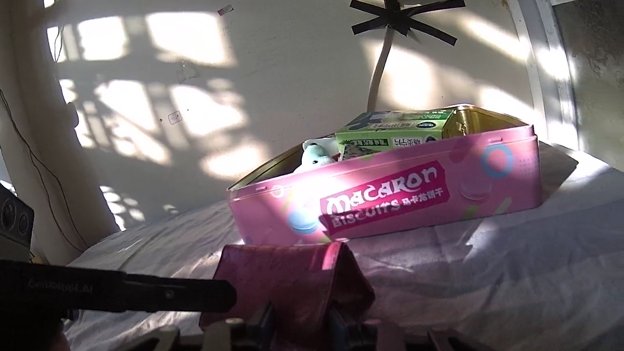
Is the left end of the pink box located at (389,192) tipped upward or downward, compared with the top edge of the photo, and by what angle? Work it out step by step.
Ends: left (233,222); right (543,168)
Result: down by 10°

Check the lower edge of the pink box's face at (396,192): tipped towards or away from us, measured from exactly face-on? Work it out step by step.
Normal (right, down, forward): [-0.24, 0.29, -0.93]
Result: away

